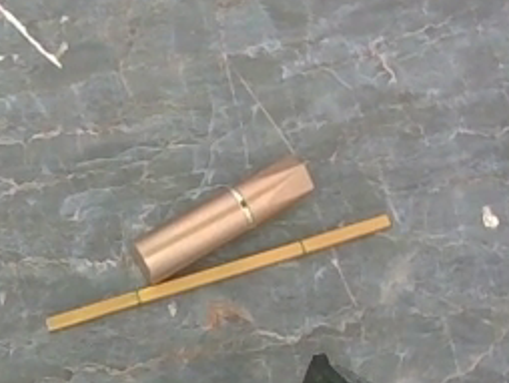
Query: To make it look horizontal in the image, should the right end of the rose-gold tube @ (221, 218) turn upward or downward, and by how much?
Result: Turn it down by 30 degrees.
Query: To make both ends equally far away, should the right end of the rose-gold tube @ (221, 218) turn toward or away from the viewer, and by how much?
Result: Turn it toward the viewer by 14 degrees.
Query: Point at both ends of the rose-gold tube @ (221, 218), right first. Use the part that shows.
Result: (307, 170) and (139, 265)
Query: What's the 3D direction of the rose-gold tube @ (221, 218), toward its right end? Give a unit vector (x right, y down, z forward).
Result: [0.83, -0.47, 0.28]
